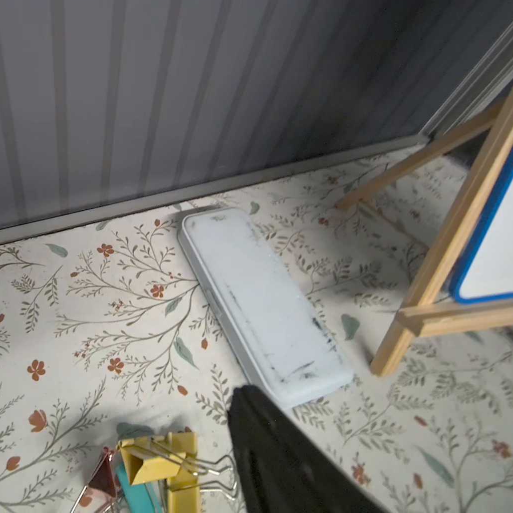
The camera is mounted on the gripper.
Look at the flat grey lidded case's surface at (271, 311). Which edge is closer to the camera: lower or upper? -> lower
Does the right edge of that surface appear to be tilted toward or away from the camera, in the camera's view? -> away
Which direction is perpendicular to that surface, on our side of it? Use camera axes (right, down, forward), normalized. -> (0.36, -0.57, -0.74)
